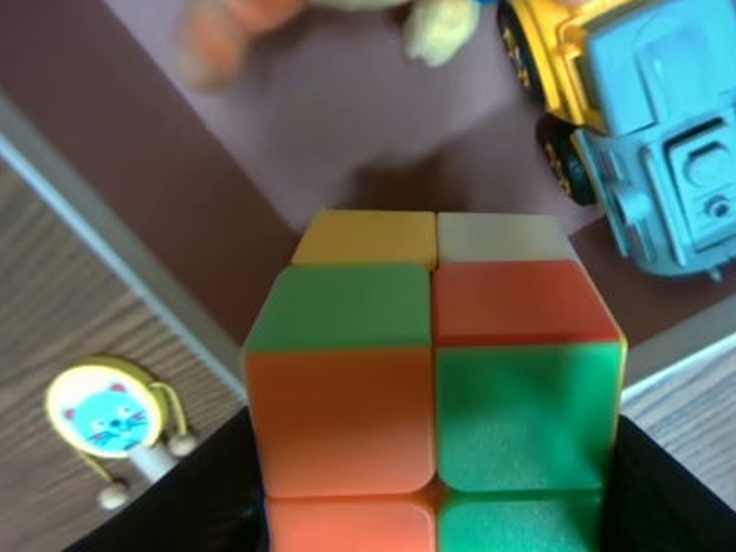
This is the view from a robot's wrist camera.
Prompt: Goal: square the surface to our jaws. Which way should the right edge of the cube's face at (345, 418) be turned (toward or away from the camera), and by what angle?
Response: Turn it 2° toward the camera

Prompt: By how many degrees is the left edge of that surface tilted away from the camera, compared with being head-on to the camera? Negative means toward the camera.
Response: 7

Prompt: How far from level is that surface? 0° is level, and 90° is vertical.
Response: 5°

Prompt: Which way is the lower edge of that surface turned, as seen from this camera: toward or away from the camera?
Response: Away from the camera

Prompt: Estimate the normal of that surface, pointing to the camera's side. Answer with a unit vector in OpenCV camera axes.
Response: [-0.08, 0.42, -0.91]

